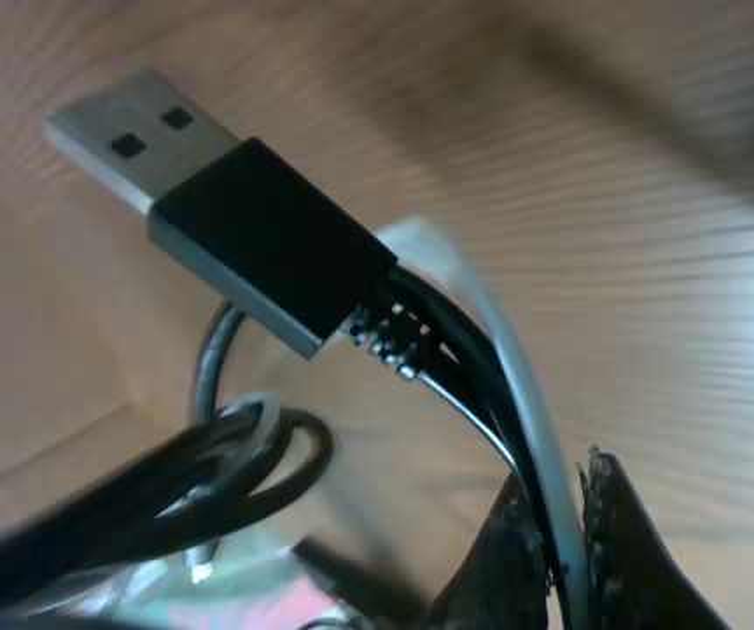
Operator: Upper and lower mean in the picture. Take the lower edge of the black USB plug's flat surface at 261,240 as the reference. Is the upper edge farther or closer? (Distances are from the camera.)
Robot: farther
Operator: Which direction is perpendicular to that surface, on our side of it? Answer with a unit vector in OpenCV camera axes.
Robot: x=0.08, y=-0.40, z=-0.91
